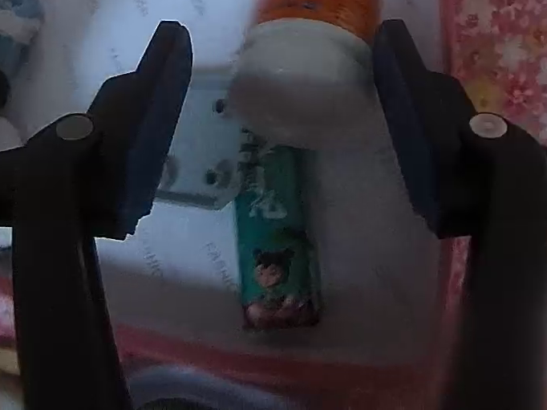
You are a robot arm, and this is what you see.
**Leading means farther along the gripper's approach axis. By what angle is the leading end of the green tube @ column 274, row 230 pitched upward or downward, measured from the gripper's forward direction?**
38 degrees upward

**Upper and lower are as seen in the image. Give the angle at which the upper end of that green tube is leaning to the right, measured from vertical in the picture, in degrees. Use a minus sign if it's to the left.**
-3

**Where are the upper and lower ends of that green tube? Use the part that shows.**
column 268, row 130 and column 280, row 329

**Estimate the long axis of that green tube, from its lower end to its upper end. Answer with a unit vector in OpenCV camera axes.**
[-0.05, -1.00, 0.04]

